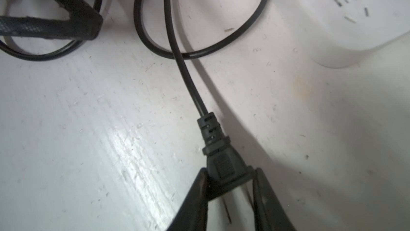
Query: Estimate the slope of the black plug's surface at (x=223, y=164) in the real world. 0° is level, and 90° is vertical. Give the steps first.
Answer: Normal (right, down, forward): [-0.17, -0.22, -0.96]
Up: [-0.16, -0.12, -0.98]
Result: 6°.
